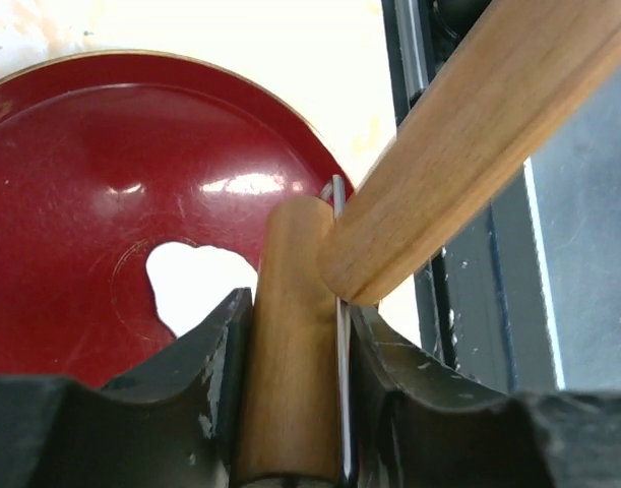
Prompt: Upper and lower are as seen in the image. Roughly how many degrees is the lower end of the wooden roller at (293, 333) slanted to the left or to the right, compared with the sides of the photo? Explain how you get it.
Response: Ends: lower (292, 487); upper (293, 196)
Result: 0°.

